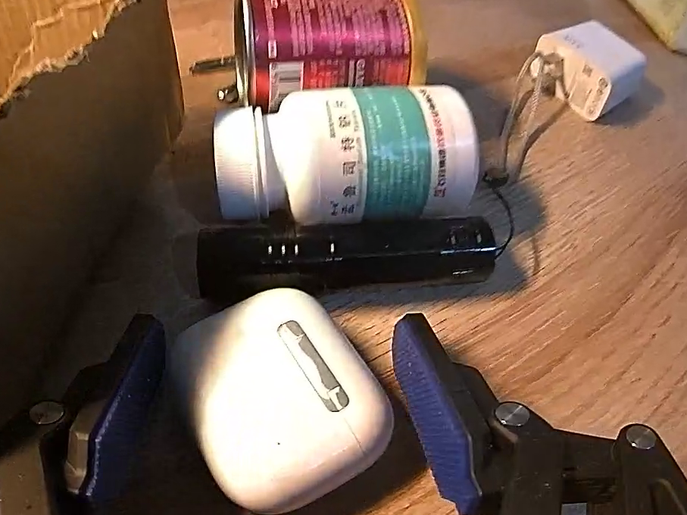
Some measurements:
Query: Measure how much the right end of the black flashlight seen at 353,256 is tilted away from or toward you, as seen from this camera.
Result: 10 degrees away from me
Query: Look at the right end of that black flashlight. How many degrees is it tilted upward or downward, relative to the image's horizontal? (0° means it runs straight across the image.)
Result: 2 degrees upward
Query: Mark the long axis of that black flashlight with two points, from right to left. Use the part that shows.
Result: 509,248 and 195,259
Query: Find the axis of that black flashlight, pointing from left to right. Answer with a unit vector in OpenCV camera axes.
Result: [0.99, -0.03, 0.13]
